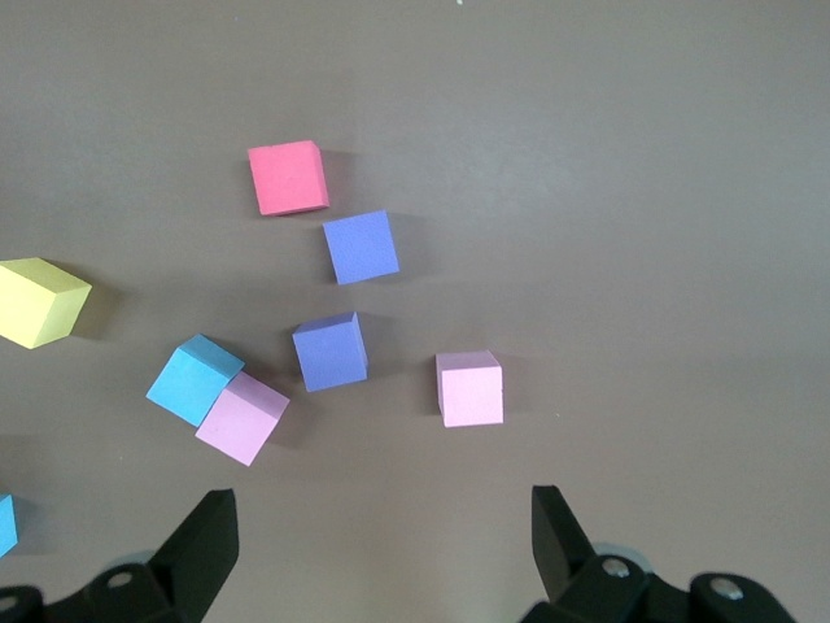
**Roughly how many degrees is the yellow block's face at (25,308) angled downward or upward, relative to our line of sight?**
12 degrees downward.

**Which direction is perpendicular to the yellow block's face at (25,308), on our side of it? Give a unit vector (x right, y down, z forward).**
(0.05, 0.17, -0.98)

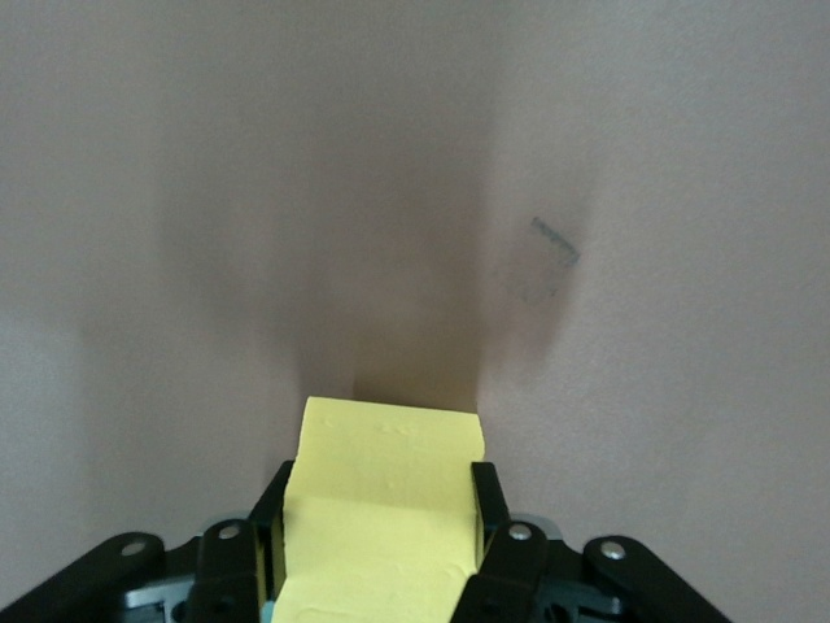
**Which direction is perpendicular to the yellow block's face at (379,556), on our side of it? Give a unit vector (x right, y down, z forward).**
(0.01, 0.04, -1.00)

